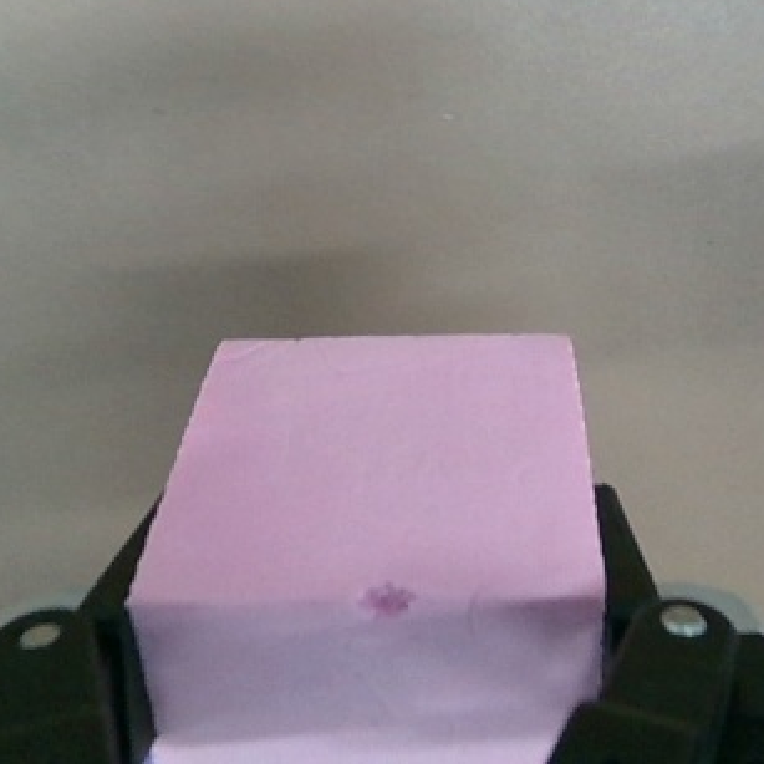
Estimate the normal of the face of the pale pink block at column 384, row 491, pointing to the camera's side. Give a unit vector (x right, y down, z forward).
x=-0.04, y=-0.83, z=-0.56

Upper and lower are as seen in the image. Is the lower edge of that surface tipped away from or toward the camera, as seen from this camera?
Toward the camera

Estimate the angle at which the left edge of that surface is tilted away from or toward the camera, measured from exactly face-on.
Away from the camera by 4°

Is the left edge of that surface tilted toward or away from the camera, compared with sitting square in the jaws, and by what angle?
0°

